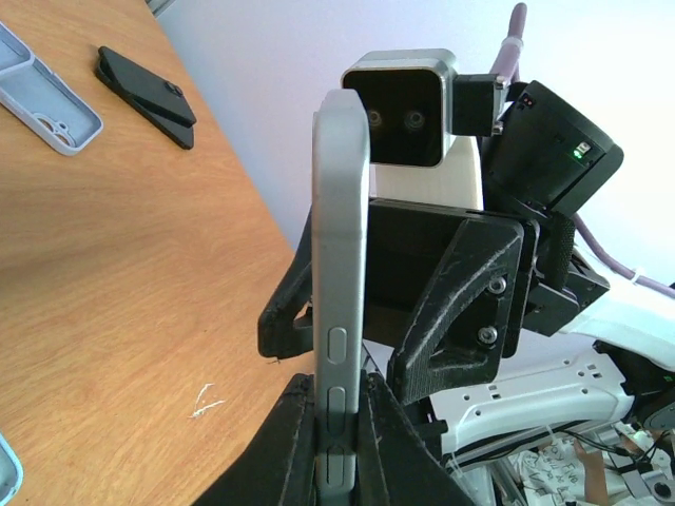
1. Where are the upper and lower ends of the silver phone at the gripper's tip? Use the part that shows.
339,90 and 337,505
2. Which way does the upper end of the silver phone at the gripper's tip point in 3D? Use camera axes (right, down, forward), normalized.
x=0.00, y=-0.92, z=-0.39
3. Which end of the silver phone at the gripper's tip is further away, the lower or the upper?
Lower
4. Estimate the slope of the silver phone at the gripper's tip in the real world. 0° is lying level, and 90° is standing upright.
34 degrees
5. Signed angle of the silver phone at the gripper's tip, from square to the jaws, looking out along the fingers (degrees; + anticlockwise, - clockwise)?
0
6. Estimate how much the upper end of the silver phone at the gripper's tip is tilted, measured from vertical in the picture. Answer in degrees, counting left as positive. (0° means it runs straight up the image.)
0
